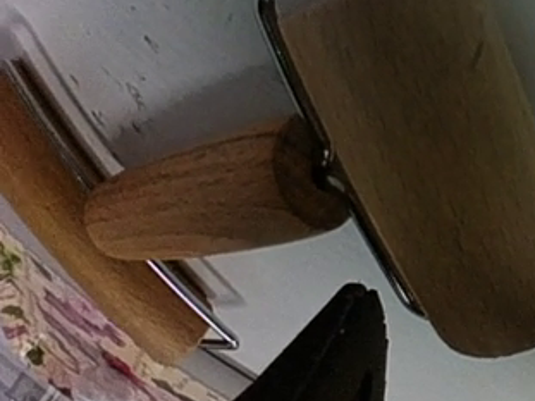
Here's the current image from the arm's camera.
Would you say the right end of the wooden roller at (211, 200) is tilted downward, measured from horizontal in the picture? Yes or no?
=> No.
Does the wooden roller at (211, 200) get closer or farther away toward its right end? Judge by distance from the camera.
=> Closer.
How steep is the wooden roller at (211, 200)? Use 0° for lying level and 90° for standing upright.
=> 1 degree.
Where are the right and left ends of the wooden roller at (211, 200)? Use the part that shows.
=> (334, 164) and (88, 234)
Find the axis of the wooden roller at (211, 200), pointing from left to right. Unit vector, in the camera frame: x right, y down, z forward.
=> [0.65, -0.18, -0.74]
